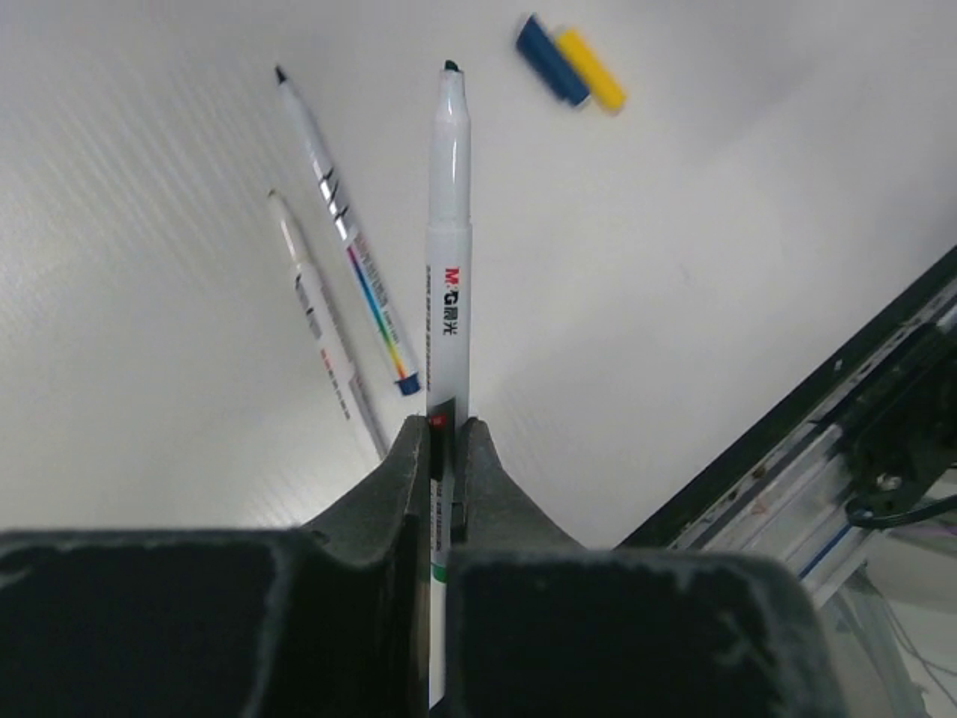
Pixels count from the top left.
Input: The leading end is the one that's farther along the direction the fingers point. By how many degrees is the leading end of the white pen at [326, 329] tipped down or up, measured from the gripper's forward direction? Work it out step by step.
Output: Ends: upper [274, 190]; lower [376, 460]
Axis, lower to upper (right, down, forward): (-0.32, -0.94, -0.14)
Fingers: (0.01, -0.76, 0.65)
Result: up by 50 degrees
